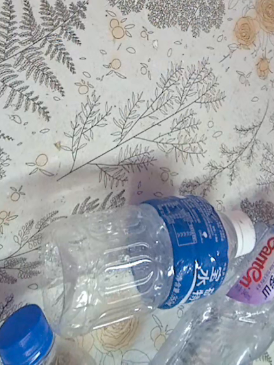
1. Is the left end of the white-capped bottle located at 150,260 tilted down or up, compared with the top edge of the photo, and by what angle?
20 deg down
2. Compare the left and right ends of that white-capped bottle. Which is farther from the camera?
right
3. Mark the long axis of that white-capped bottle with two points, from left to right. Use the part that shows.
42,299 and 252,223
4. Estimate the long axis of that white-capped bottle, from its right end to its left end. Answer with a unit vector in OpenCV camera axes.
(-0.89, 0.20, -0.41)
